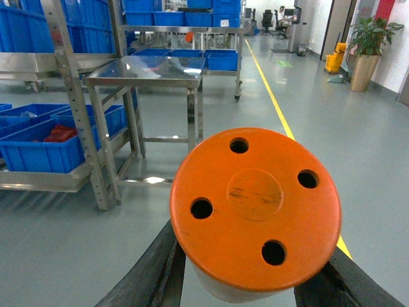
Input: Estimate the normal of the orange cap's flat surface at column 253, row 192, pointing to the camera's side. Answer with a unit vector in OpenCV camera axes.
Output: (-0.03, -0.15, -0.99)
